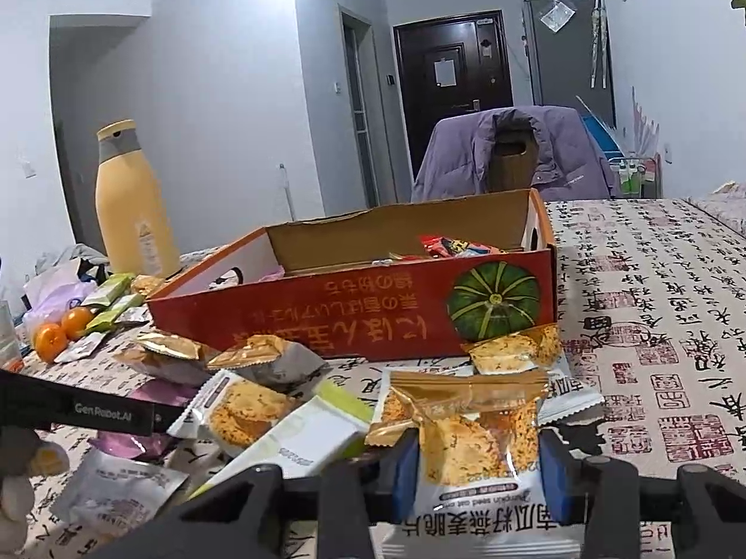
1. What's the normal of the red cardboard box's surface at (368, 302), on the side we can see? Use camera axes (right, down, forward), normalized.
[-0.26, 0.41, -0.87]
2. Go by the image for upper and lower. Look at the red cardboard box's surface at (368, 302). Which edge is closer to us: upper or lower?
upper
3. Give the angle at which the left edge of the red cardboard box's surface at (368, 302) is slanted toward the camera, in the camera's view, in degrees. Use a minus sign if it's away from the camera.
-17
